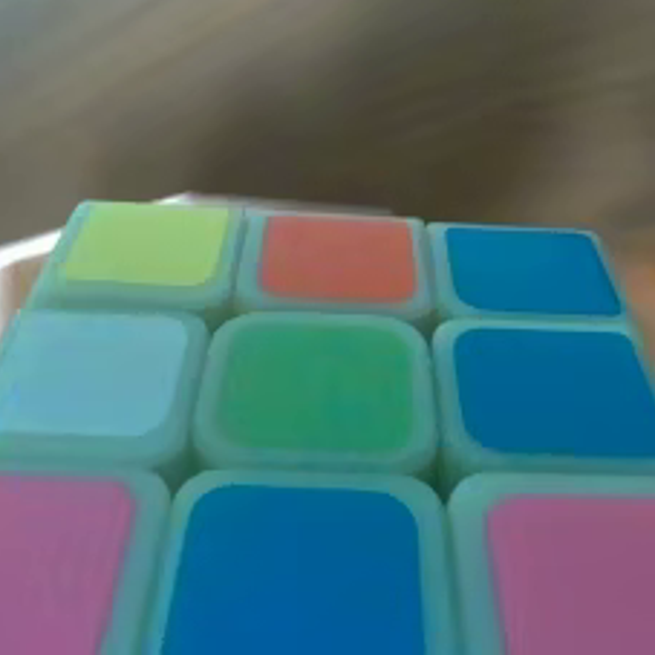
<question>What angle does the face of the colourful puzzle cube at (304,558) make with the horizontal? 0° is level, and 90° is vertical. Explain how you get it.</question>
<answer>Normal (right, down, forward): x=0.04, y=-0.76, z=-0.64
Up: x=-0.75, y=0.02, z=-0.66
Result: 68 deg</answer>
